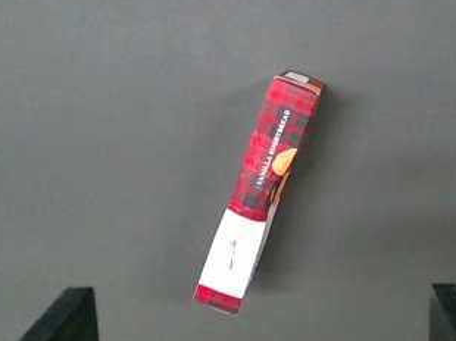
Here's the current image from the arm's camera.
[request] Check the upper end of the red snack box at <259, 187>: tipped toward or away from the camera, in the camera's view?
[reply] toward the camera
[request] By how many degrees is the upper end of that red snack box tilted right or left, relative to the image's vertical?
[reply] right by 20°
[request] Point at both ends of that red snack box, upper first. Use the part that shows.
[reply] <301, 74> and <216, 308>
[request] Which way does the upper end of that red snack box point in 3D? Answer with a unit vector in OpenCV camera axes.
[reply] x=0.31, y=-0.91, z=-0.29
